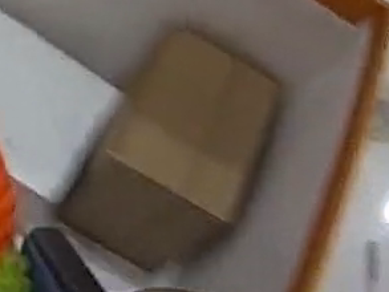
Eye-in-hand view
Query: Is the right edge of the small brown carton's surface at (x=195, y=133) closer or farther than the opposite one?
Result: Farther
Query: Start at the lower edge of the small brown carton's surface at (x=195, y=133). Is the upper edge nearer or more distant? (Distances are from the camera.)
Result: More distant
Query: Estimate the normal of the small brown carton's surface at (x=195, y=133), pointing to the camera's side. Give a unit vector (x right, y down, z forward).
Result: (0.39, -0.39, -0.84)
